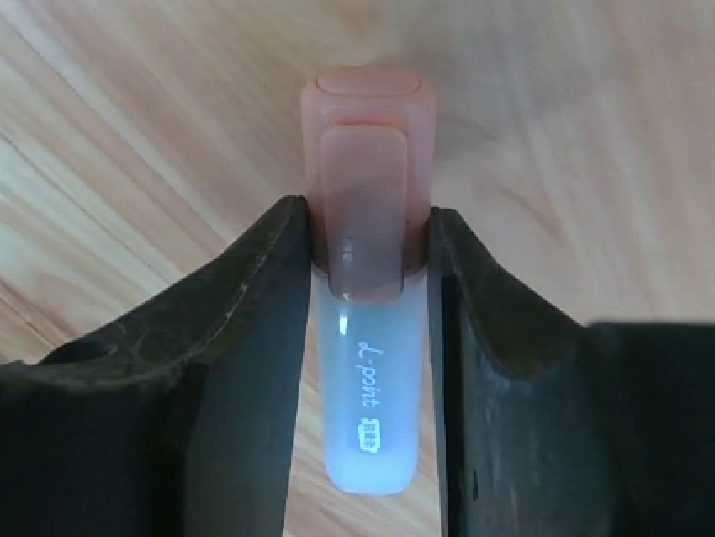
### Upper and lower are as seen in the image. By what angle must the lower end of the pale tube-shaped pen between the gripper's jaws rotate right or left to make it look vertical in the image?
0 degrees

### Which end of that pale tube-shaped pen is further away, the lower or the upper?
lower

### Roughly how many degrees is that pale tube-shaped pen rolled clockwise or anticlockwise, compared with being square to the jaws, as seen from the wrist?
clockwise by 2 degrees

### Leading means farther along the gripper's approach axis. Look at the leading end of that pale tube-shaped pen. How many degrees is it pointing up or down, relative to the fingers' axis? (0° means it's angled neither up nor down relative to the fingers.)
up by 69 degrees

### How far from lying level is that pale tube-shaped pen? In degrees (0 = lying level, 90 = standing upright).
6 degrees

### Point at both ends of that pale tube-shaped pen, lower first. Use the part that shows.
column 368, row 494 and column 371, row 68

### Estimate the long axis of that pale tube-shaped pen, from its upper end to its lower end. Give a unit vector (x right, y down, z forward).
x=0.01, y=0.77, z=0.64

